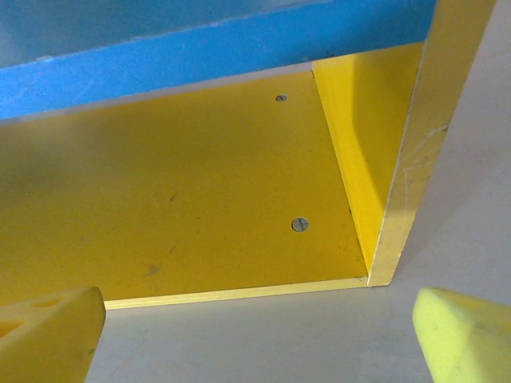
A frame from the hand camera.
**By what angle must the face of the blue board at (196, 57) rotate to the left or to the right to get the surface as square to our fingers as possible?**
turn it to the left by 2°

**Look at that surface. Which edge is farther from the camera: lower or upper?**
the lower edge

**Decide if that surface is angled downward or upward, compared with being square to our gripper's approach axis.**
downward

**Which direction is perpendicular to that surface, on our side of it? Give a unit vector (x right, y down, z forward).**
x=0.03, y=0.74, z=-0.67

